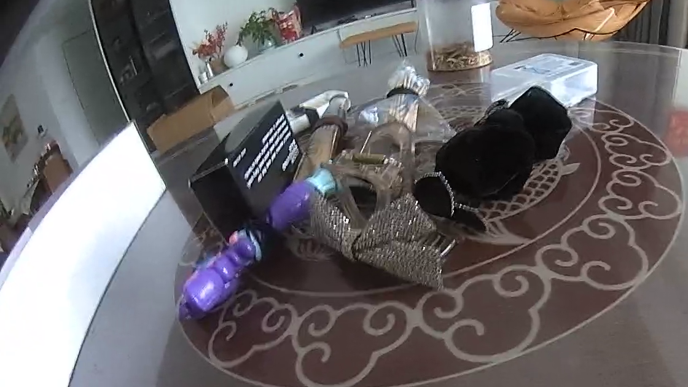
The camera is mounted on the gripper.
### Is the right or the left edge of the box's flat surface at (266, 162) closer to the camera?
the left edge

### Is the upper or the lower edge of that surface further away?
the upper edge

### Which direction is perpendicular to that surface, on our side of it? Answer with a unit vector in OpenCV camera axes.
(0.93, -0.20, -0.32)

